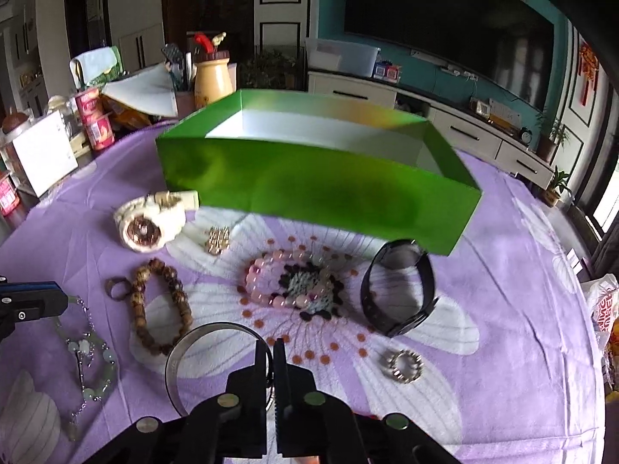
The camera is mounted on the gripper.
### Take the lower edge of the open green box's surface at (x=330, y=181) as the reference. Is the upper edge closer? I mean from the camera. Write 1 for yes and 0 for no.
1

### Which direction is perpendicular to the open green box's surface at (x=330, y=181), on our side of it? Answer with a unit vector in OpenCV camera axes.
x=-0.18, y=0.65, z=-0.74

